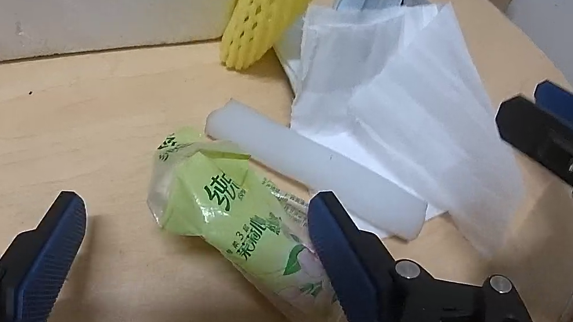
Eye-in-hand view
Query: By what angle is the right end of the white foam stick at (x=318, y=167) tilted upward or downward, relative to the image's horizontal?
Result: 29° down
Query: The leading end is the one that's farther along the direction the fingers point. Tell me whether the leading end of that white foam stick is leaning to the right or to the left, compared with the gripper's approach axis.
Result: left
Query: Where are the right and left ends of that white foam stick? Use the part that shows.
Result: (x=423, y=225) and (x=212, y=109)
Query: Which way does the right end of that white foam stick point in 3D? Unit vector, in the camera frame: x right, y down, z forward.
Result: (0.87, 0.48, -0.03)
